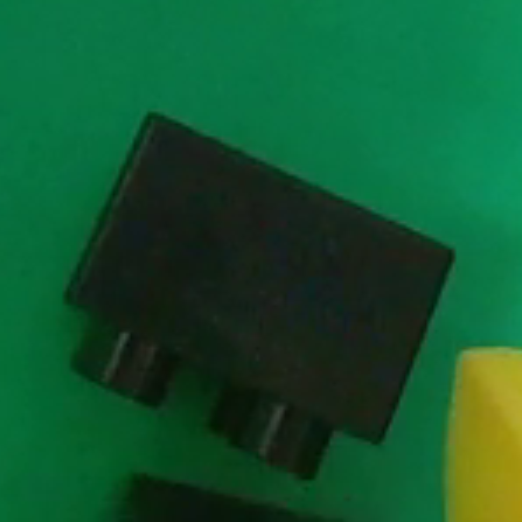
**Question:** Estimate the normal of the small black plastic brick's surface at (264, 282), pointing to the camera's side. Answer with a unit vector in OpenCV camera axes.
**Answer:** x=0.15, y=-0.08, z=-0.99

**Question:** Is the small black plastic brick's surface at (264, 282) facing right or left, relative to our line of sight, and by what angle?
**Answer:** right by 9°

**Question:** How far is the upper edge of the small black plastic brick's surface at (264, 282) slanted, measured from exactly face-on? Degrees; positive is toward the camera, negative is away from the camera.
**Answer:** -4

